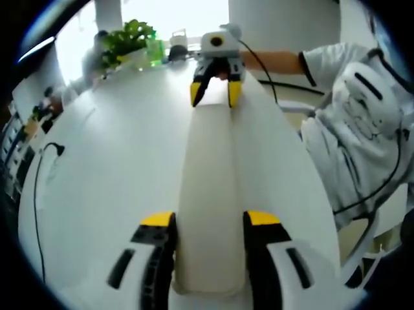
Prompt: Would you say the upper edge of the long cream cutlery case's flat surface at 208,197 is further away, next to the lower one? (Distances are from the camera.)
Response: Yes.

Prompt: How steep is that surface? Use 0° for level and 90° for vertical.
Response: 2 degrees.

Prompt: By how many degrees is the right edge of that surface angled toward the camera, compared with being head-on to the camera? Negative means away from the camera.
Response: 4

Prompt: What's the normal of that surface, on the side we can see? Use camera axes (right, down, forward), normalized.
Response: [-0.08, -0.64, -0.76]

